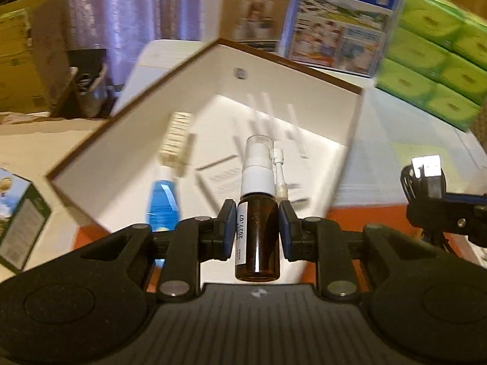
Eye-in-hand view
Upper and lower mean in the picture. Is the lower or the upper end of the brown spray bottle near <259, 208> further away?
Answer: Upper.
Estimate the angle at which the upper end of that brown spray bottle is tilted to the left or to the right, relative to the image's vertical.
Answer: 2° right.
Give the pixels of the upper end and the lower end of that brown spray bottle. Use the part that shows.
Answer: <261, 135> and <257, 281>
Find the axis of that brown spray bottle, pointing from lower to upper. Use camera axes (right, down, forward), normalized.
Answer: (0.06, -0.78, 0.62)
